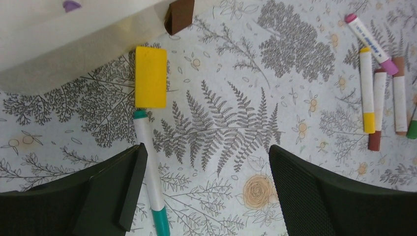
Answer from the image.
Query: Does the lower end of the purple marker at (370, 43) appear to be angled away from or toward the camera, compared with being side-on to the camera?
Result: away
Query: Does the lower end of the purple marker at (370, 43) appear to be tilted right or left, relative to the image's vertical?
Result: right
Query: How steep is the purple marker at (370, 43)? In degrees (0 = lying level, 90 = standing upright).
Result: 0°
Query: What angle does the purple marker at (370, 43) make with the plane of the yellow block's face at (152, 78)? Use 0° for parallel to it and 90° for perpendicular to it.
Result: 2°
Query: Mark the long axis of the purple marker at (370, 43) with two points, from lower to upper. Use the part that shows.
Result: (394, 73) and (348, 14)
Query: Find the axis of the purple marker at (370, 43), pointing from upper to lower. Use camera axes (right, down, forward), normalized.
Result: (0.77, 0.56, 0.30)
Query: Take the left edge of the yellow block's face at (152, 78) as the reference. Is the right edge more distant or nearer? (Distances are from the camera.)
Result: more distant
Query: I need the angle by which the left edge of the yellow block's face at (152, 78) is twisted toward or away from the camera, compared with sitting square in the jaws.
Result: toward by 23°
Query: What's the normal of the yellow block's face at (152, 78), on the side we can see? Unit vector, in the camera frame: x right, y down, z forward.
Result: (0.39, 0.01, -0.92)
